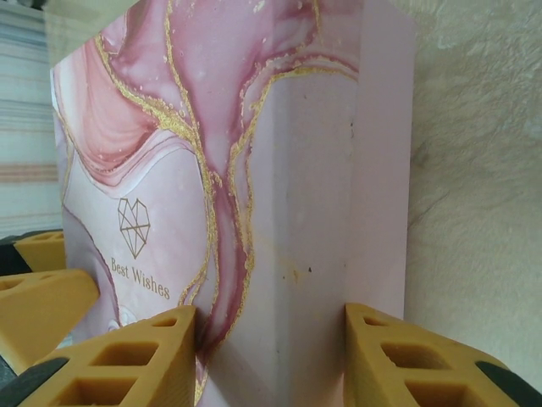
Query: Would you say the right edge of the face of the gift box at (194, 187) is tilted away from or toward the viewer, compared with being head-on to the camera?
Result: toward the viewer
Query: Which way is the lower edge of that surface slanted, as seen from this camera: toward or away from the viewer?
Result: away from the viewer
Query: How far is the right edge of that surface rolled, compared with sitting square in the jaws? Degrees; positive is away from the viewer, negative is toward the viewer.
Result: -43
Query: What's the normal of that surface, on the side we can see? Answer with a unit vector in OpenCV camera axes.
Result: (-0.69, 0.12, -0.71)
